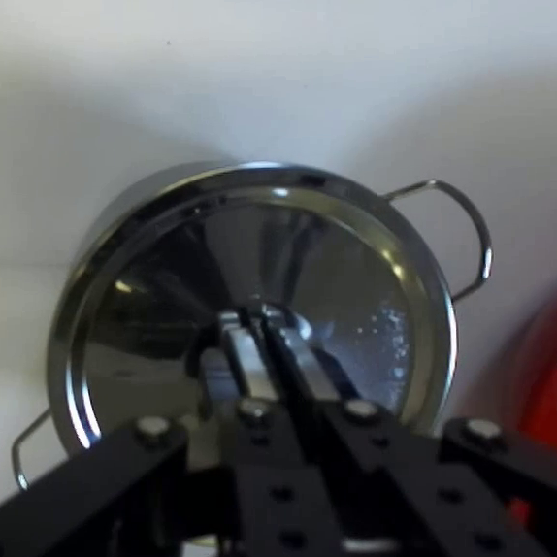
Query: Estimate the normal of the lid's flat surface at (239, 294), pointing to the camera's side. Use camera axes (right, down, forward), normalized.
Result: (0.24, 0.18, -0.95)
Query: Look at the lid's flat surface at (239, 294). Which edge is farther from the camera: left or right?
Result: Right
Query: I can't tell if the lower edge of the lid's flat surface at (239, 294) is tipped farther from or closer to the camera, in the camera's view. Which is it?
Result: Farther
